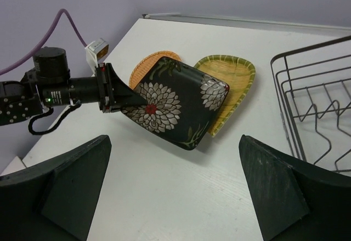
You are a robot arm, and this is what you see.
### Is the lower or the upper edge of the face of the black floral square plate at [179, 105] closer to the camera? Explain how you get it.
Normal (right, down, forward): (-0.19, -0.33, -0.92)
Result: Lower

